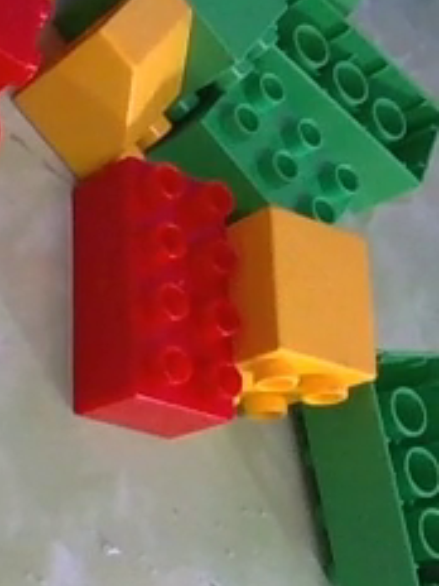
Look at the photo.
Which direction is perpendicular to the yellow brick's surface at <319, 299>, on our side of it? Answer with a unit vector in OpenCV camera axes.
[0.74, -0.34, -0.58]
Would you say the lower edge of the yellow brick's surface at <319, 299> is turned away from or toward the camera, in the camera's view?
toward
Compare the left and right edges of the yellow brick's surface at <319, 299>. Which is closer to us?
left
